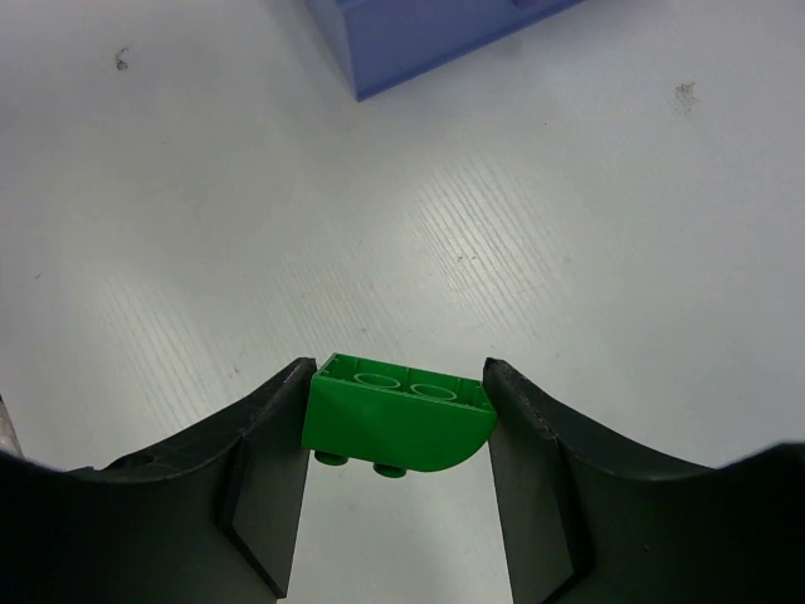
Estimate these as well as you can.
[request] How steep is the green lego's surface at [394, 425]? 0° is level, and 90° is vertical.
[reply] 21 degrees
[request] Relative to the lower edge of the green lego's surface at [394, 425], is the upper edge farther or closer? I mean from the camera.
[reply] closer
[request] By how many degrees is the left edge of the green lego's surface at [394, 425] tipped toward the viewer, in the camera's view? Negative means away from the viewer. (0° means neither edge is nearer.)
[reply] -5
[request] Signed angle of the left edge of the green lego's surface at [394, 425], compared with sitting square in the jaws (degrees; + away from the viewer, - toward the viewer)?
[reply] 3
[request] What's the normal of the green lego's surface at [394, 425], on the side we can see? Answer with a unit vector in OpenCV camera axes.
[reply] (-0.07, 0.15, -0.99)
